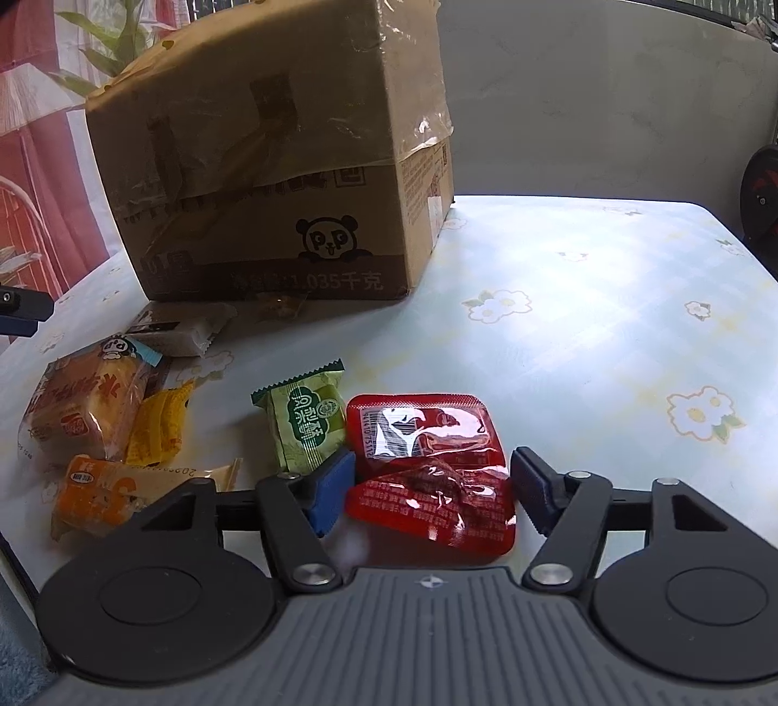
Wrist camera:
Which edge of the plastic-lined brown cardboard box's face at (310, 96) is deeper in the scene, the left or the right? Left.
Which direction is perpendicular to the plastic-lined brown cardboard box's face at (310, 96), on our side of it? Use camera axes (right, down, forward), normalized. (-0.28, 0.65, -0.70)
